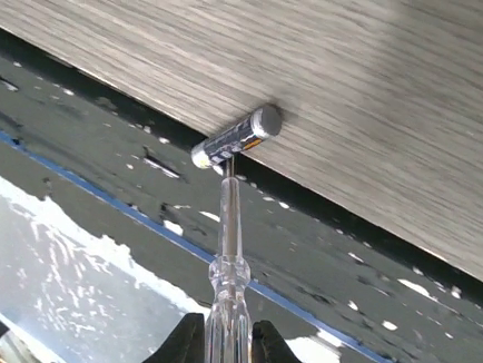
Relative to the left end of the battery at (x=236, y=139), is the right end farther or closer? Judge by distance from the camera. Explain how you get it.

Ends: right (x=280, y=115); left (x=194, y=162)
Axis, left to right (right, down, forward): x=0.58, y=-0.24, z=-0.78
Result: closer

